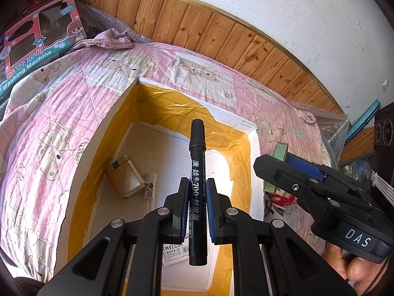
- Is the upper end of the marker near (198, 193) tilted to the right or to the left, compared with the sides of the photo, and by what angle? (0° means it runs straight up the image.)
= to the left by 1 degree
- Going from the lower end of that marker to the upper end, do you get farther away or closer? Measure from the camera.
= farther away
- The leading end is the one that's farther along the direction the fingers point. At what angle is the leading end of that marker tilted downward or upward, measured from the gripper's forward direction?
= upward by 42 degrees
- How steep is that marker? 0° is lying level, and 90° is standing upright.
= 1 degree
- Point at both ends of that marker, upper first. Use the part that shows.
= (197, 118) and (198, 266)
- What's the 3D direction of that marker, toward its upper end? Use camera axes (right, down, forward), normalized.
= [-0.01, -0.86, 0.50]
